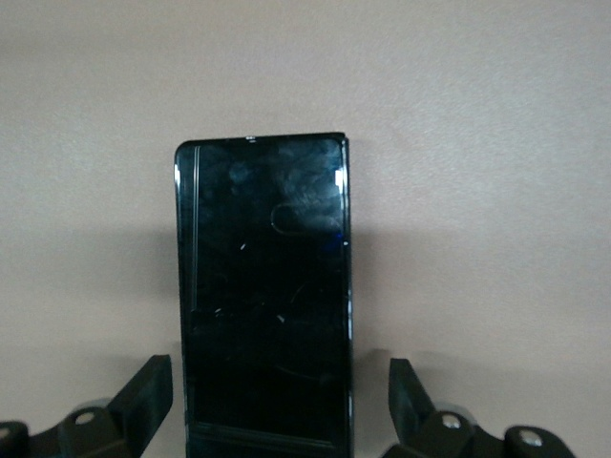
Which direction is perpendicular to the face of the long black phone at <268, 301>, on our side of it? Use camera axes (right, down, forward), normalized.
[-0.17, 0.07, -0.98]
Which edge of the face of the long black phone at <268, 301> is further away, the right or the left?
Left
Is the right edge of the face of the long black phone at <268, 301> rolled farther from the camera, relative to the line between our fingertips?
No
